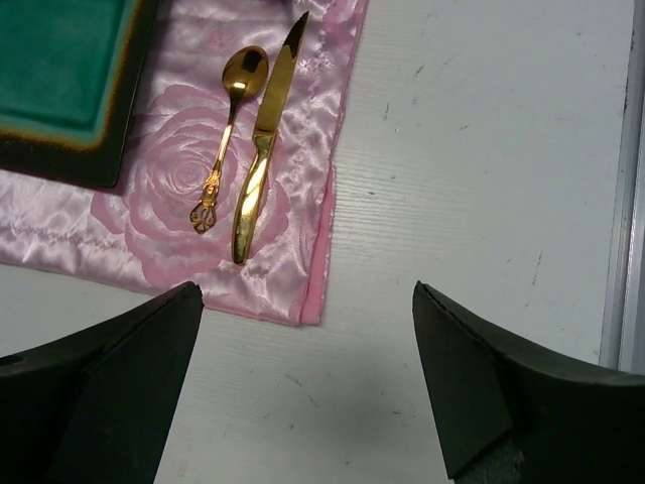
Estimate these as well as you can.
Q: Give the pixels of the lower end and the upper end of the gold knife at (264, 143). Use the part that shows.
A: (233, 263) and (298, 9)
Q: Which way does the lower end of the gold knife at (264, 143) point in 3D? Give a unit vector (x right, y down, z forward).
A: [-0.23, 0.97, -0.07]
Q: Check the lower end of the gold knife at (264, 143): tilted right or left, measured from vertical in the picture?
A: left
